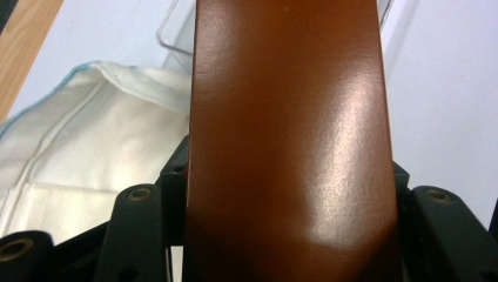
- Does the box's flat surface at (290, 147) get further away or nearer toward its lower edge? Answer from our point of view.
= nearer
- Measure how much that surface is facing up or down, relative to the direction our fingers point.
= up by 28 degrees
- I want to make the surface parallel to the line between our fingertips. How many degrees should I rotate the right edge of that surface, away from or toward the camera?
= turn it away from the camera by 1 degree
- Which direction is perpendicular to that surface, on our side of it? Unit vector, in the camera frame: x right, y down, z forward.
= [-0.02, -0.17, -0.99]
